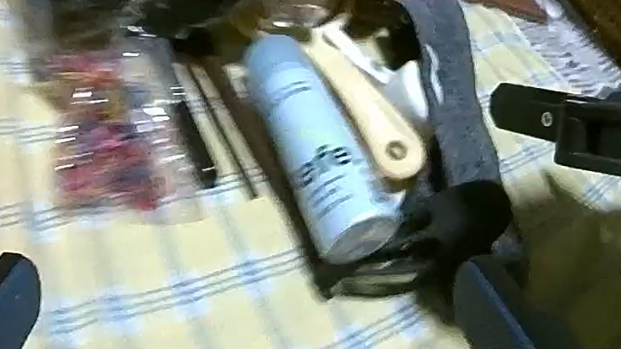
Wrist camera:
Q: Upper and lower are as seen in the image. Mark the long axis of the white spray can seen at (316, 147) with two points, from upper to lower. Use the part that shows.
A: (259, 37) and (371, 257)
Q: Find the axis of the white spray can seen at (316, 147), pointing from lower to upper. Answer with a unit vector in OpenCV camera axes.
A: x=-0.37, y=-0.77, z=0.52
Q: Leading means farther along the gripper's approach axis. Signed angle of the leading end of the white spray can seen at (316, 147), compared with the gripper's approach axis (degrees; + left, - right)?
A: 20
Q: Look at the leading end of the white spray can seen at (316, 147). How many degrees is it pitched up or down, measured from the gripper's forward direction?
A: 31° up
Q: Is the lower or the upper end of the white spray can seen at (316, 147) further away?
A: upper
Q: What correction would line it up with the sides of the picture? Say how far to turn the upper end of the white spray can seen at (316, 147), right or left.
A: turn it 27° right
